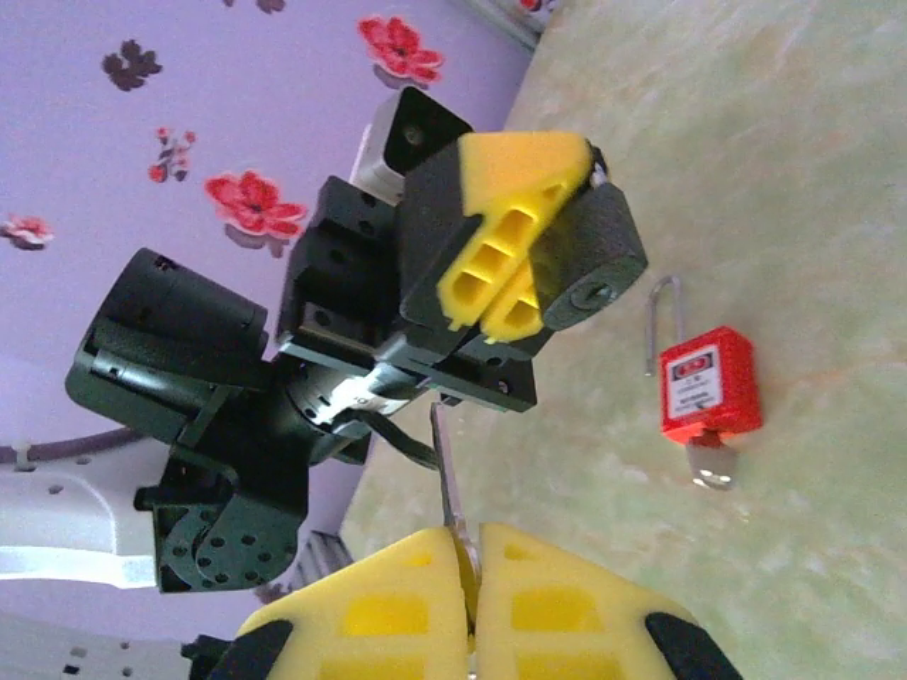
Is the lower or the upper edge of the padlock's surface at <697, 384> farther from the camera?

upper

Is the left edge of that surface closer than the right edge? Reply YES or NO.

NO

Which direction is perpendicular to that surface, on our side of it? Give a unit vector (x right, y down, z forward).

[-0.83, -0.40, -0.40]

